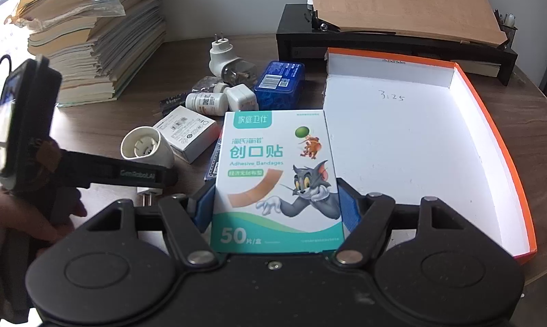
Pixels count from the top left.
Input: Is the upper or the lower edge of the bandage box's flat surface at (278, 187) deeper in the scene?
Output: upper
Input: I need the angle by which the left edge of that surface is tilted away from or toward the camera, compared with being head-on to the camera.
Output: 1° away
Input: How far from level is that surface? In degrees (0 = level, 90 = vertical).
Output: 8°
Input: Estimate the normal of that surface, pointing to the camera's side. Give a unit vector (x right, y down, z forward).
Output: [-0.03, -0.55, -0.83]
